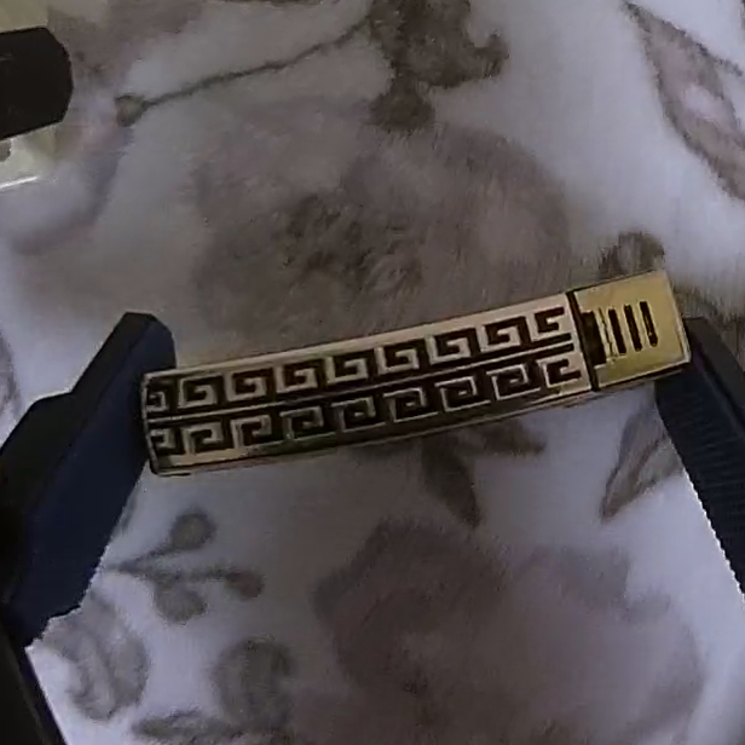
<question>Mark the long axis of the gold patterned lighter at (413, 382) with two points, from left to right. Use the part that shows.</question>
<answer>(143, 427) and (679, 313)</answer>
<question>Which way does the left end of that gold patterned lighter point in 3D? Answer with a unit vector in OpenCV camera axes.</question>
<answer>(-0.98, 0.20, 0.01)</answer>
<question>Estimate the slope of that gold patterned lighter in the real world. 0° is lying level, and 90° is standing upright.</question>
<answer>7°</answer>
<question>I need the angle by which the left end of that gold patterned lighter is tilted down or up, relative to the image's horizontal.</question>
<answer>12° down</answer>
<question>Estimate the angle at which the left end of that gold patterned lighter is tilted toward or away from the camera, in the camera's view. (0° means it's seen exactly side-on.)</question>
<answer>3° toward</answer>
